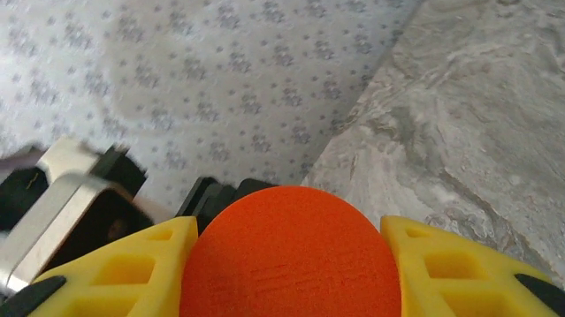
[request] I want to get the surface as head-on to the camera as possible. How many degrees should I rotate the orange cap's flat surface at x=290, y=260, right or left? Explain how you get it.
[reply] Normal (right, down, forward): (-0.04, -0.43, -0.90)
Result: turn it right by 1°
